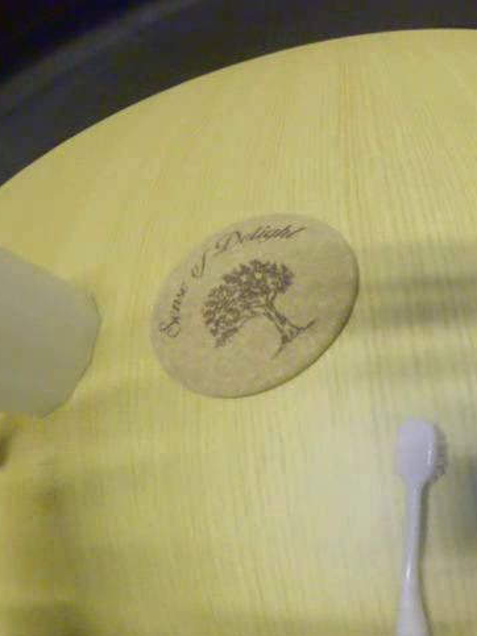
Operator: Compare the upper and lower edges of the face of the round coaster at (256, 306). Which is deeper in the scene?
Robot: Upper.
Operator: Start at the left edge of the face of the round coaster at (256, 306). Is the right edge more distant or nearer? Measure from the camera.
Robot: Nearer.
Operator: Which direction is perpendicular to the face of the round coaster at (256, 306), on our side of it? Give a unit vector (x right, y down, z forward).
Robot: [-0.42, -0.44, -0.79]
